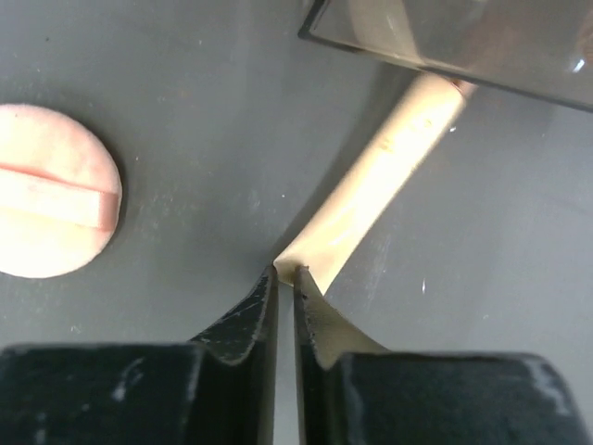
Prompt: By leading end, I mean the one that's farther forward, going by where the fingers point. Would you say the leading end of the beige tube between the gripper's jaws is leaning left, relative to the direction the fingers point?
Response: no

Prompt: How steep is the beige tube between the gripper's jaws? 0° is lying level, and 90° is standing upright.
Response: 1°

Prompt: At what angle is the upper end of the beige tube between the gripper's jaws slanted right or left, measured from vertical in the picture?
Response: 37° right

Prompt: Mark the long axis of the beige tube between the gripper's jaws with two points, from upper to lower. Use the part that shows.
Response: [455, 73] and [291, 288]

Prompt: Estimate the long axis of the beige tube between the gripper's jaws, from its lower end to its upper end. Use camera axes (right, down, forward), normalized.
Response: x=0.61, y=-0.79, z=0.01

